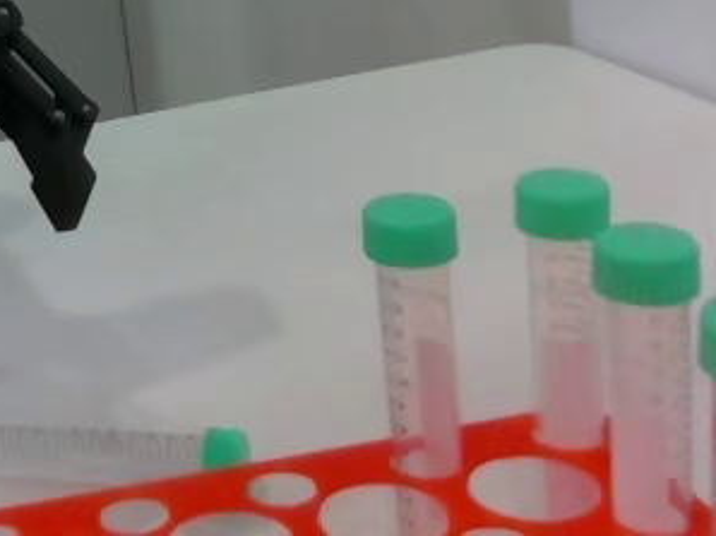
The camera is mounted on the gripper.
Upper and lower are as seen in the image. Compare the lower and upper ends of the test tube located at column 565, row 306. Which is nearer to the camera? The upper end
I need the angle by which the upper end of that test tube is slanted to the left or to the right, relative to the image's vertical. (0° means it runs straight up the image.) 4 degrees to the left
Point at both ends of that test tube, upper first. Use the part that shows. column 555, row 169 and column 575, row 449
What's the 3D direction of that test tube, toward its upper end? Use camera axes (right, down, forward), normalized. [-0.08, -0.83, -0.55]
